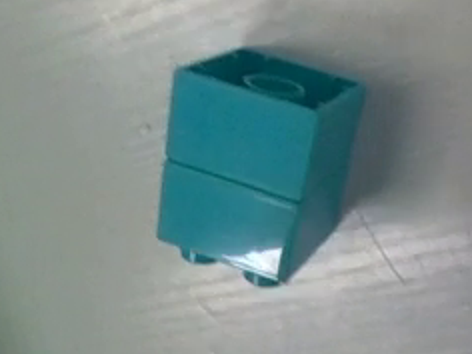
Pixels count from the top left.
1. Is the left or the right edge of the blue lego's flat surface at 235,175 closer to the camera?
right
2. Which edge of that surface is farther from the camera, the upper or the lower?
lower
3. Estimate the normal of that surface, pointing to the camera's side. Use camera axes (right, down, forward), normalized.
(-0.43, 0.25, -0.87)
